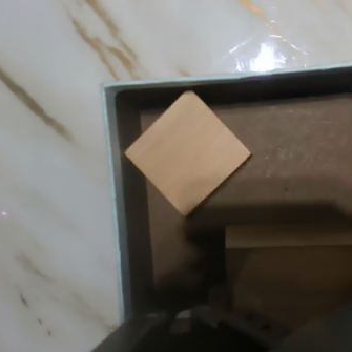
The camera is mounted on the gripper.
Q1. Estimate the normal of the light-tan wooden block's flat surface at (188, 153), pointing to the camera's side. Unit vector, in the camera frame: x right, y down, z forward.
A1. x=-0.19, y=0.03, z=-0.98

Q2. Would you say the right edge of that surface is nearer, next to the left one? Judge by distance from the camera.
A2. yep

